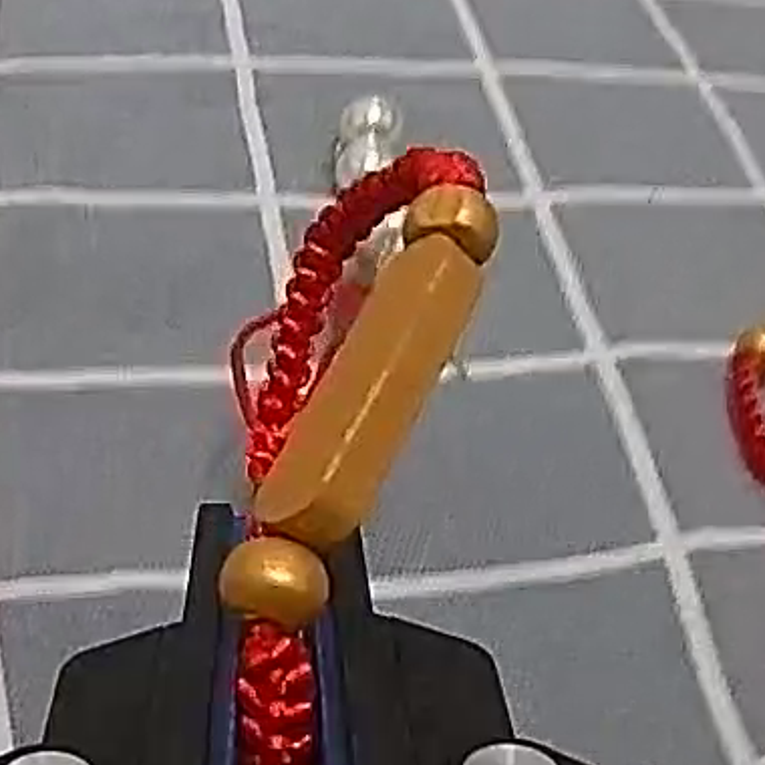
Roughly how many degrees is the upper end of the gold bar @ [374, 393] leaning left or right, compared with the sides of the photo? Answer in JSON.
{"direction": "right", "degrees": 27}
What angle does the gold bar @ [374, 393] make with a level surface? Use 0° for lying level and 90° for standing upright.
23 degrees
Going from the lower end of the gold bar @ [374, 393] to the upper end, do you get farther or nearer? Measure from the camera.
farther
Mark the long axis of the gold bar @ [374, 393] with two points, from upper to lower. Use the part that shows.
[454, 237] and [294, 547]
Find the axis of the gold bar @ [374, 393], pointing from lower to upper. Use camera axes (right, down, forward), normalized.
x=0.44, y=-0.85, z=0.29
